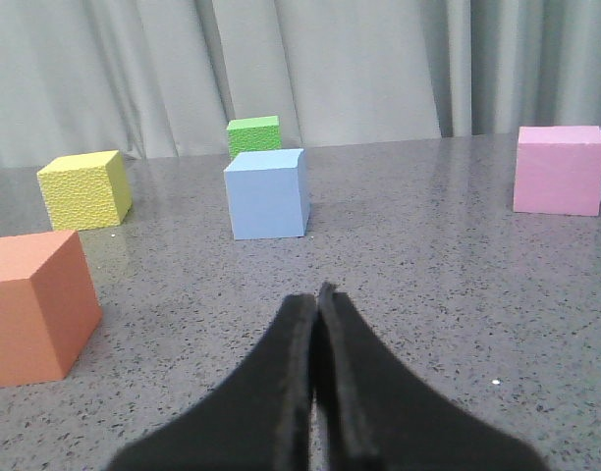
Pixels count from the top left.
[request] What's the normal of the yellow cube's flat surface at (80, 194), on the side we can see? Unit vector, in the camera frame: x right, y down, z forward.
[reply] x=0.16, y=0.38, z=-0.91
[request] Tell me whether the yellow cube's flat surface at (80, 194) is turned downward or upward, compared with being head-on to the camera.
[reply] Down.
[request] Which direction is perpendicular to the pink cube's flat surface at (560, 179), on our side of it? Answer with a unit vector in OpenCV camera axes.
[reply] x=-0.42, y=0.41, z=-0.81
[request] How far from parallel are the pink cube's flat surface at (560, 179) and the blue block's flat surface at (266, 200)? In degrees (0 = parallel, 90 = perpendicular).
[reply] 20°.
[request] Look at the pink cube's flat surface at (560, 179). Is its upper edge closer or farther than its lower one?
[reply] Closer.
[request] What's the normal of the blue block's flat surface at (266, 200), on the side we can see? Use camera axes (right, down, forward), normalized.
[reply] x=-0.08, y=0.43, z=-0.90
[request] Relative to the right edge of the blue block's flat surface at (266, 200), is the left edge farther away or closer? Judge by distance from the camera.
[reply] Farther away.
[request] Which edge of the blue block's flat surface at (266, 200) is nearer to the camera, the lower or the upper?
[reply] Upper.
